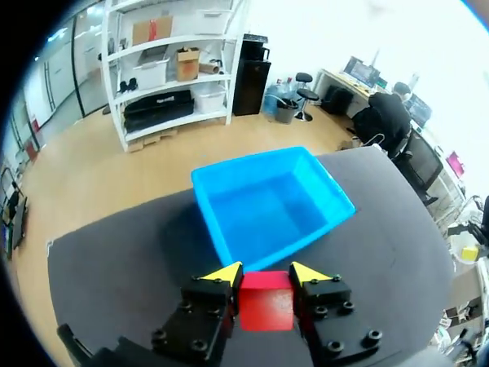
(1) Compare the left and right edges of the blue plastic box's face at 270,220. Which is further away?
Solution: the right edge
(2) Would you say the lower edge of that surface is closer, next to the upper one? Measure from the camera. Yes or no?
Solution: yes
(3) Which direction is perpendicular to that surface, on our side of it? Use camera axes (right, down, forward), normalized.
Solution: x=0.12, y=-0.62, z=-0.78
